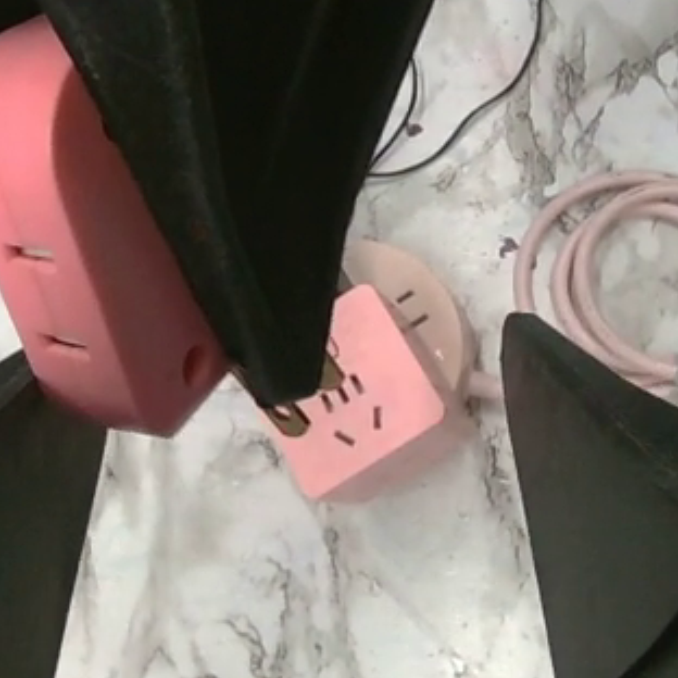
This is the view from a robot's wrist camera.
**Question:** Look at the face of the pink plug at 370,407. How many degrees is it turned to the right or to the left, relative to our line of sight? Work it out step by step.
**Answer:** Normal (right, down, forward): (-0.28, -0.20, -0.94)
Result: 15° left

